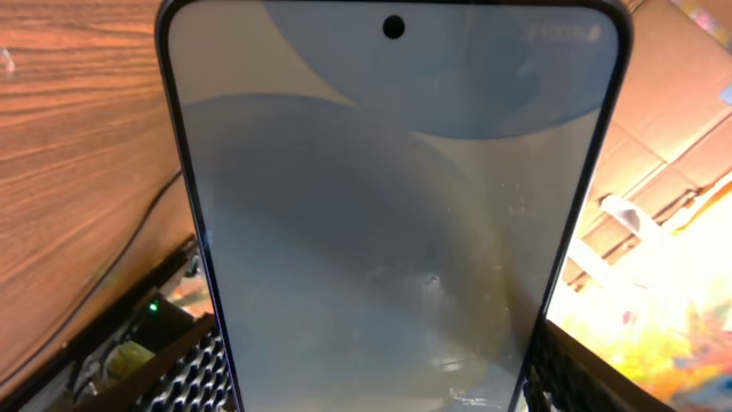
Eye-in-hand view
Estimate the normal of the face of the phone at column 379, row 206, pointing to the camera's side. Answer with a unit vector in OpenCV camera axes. [-0.03, 0.42, -0.91]
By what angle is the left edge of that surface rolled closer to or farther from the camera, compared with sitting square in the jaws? 1 degree farther from the camera
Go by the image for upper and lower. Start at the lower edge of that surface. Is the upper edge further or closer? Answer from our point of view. closer
